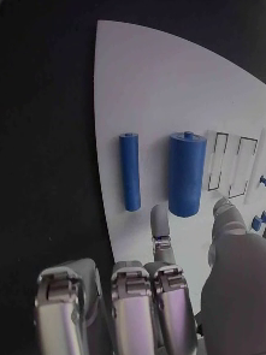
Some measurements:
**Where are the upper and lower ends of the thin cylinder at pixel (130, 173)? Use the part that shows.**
(127, 133) and (133, 211)

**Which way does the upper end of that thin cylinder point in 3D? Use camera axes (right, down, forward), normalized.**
x=-0.09, y=-0.90, z=-0.43

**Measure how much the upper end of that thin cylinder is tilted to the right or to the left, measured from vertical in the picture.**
left by 4 degrees

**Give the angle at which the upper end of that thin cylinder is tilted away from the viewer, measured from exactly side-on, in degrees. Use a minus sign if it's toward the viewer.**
-25

